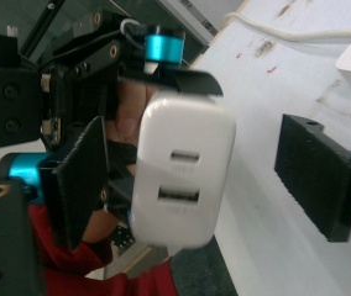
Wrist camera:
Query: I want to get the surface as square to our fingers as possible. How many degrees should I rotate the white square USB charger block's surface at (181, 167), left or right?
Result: Turn it 1° right.
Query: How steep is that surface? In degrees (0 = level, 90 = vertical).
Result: 74°.
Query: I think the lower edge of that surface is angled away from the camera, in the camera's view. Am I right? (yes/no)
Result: Yes.
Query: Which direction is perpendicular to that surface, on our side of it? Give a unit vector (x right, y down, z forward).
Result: x=0.01, y=0.26, z=-0.97
